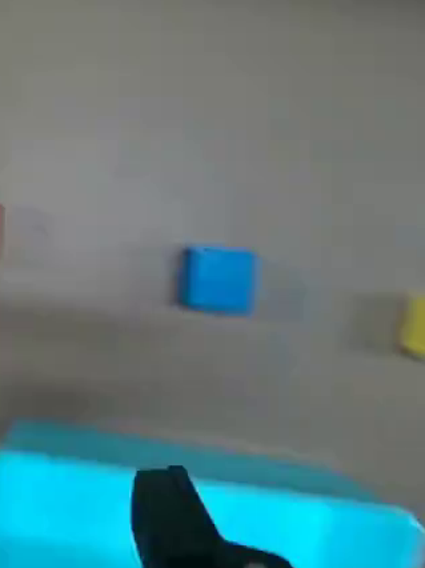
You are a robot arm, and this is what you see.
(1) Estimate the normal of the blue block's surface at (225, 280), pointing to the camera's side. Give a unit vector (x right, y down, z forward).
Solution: [0.24, -0.02, -0.97]
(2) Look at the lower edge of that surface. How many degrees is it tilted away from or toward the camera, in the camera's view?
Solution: 2 deg toward
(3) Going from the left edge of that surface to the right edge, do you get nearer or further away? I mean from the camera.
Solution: further away
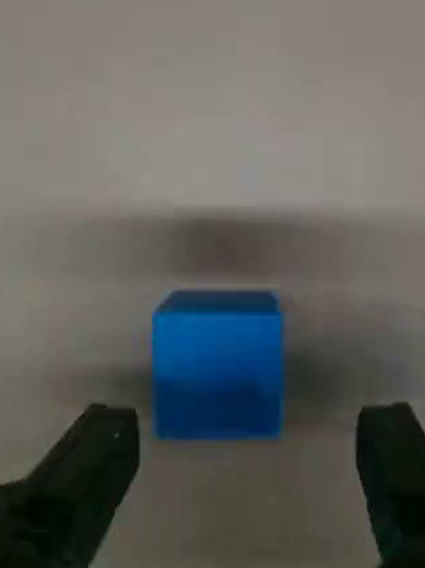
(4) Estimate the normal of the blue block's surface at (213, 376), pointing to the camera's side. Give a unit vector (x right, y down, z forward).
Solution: [-0.06, 0.11, -0.99]
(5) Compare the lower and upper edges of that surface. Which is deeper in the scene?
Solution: lower
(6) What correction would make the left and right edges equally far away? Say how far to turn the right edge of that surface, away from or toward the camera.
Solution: turn it 3 deg away from the camera
